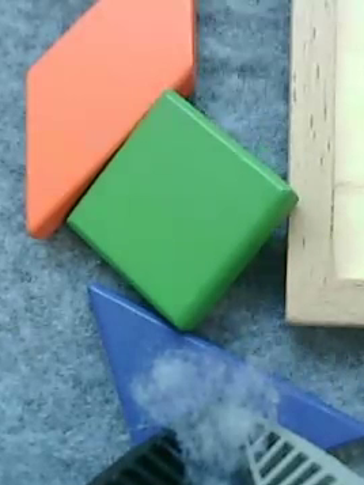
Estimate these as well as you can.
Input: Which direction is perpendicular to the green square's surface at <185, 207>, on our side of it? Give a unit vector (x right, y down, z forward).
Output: [-0.42, -0.20, -0.89]
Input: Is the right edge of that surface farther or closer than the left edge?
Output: closer
